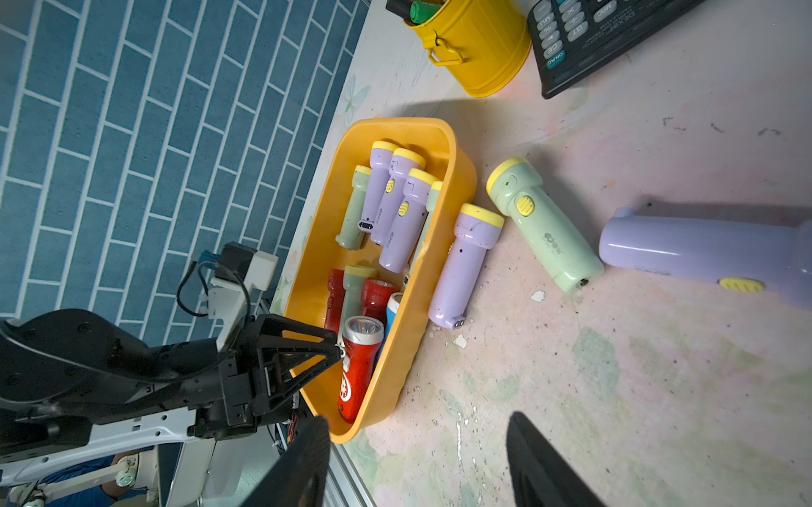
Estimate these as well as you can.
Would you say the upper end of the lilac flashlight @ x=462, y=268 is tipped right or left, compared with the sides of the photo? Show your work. Ends: upper x=485, y=209; lower x=440, y=326
Result: Right.
